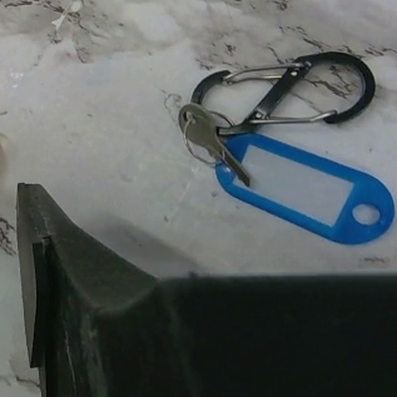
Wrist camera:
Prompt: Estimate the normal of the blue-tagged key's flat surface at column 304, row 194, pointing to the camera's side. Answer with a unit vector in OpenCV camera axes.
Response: (-0.18, 0.00, -0.98)

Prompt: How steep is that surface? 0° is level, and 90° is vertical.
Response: 5 degrees

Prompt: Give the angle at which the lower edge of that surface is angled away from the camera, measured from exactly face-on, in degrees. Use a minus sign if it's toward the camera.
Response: 0

